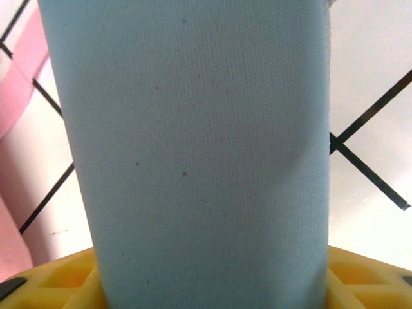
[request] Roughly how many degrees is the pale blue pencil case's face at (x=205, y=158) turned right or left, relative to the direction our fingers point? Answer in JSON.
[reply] {"direction": "left", "degrees": 2}
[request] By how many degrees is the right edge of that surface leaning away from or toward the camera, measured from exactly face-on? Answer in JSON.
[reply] {"direction": "toward", "degrees": 2}
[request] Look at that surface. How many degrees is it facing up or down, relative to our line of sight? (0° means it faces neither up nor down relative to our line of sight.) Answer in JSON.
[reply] {"direction": "down", "degrees": 8}
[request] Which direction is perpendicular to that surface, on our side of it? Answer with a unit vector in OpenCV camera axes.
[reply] [-0.04, 0.13, -0.99]
